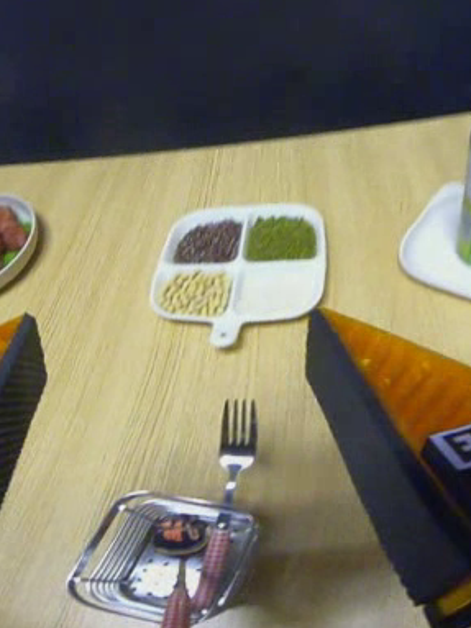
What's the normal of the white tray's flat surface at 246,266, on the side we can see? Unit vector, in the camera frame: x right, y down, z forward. [-0.17, -0.59, -0.79]
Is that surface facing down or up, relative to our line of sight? Up
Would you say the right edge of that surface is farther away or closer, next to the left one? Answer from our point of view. Closer
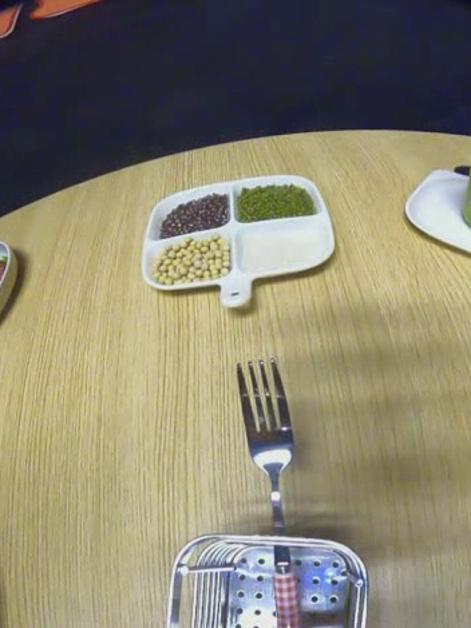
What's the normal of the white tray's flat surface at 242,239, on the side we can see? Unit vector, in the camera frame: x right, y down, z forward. [-0.26, -0.57, -0.78]
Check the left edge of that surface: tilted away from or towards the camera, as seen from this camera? Away
